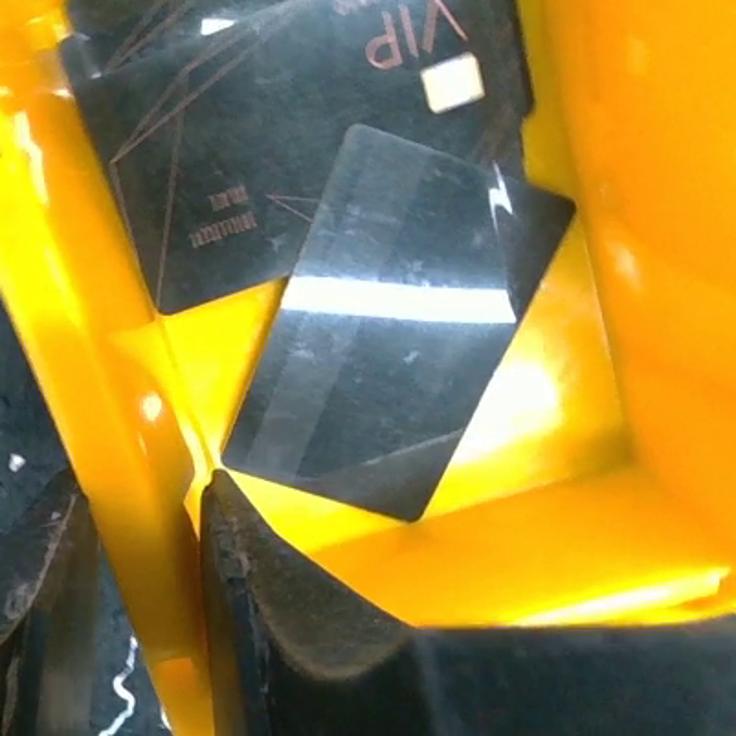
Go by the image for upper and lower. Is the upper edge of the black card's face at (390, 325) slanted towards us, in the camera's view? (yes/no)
Yes.
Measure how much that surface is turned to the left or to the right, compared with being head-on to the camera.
15° to the right.
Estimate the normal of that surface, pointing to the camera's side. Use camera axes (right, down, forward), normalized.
[0.22, 0.29, -0.93]
